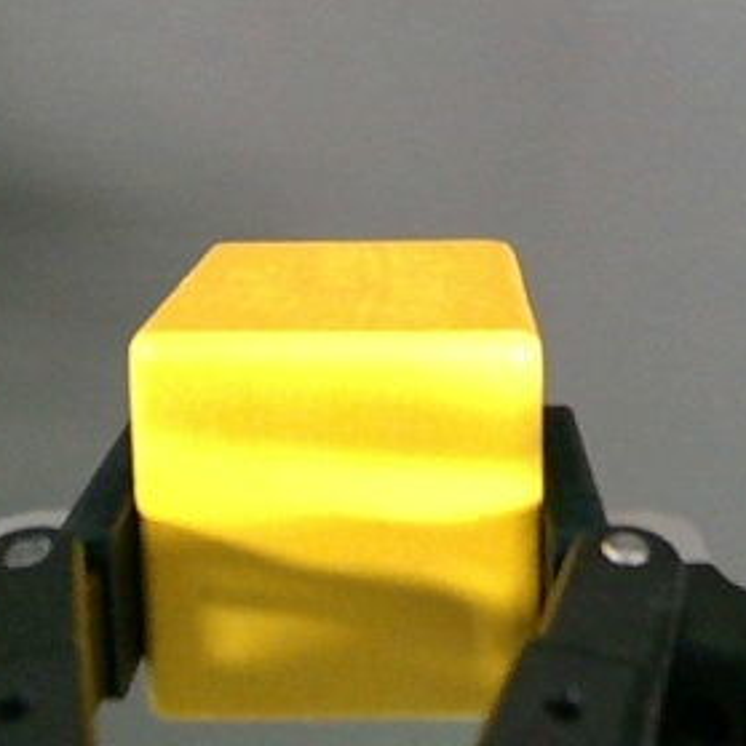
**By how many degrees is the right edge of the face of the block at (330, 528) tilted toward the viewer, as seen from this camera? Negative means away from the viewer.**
6

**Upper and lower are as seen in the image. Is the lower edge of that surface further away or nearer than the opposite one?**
further away

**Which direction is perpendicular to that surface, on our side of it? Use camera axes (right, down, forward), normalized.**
(-0.06, 0.32, -0.95)

